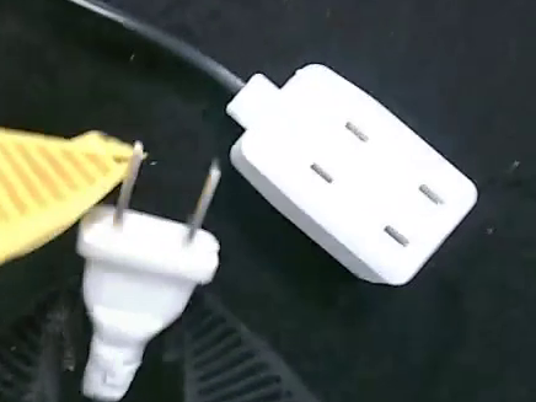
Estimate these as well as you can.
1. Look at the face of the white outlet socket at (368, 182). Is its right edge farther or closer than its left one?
Farther
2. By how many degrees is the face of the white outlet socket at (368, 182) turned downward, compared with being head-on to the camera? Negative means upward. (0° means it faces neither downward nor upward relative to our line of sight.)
-5
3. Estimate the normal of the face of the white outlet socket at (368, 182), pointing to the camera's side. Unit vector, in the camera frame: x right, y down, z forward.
[0.22, -0.05, -0.97]
